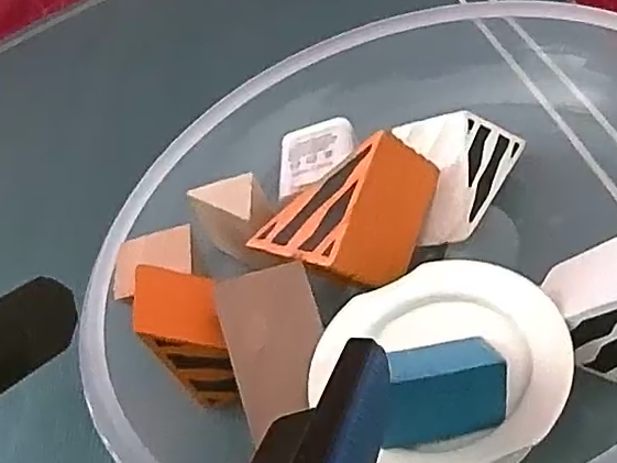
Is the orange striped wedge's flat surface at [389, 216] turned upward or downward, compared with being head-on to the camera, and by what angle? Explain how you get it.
Normal (right, down, forward): (0.49, 0.09, -0.87)
Result: down by 5 degrees
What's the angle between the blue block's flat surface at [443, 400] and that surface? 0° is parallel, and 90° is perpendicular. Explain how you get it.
Normal (right, down, forward): (-0.09, 0.51, -0.85)
Other normal: (0.49, 0.09, -0.87)
Result: 42 degrees
